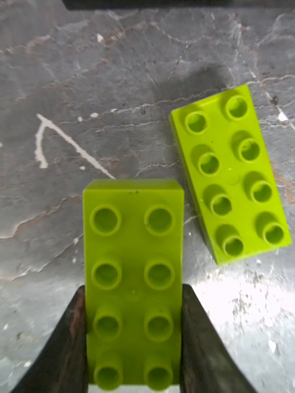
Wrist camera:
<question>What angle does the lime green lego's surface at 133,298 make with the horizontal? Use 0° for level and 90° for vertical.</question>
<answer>2°.</answer>
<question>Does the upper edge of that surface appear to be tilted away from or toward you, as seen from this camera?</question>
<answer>Toward.</answer>
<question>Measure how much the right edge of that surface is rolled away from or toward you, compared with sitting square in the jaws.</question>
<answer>Toward by 2°.</answer>
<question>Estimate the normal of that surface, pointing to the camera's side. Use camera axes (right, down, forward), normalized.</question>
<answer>(0.02, 0.20, -0.98)</answer>
